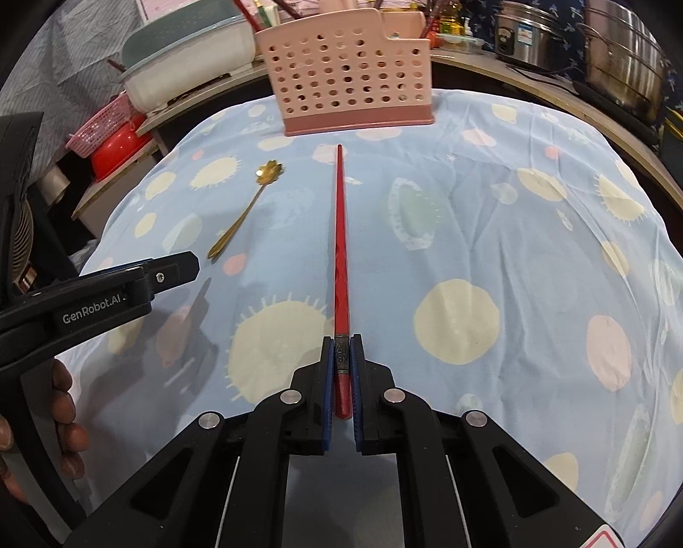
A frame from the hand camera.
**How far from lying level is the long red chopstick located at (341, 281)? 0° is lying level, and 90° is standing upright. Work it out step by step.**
Ends: upper (339, 144); lower (343, 419)
Axis, lower to upper (right, down, forward): x=-0.01, y=-0.78, z=0.63
Up: x=-0.16, y=-0.57, z=-0.80
Result: 3°.

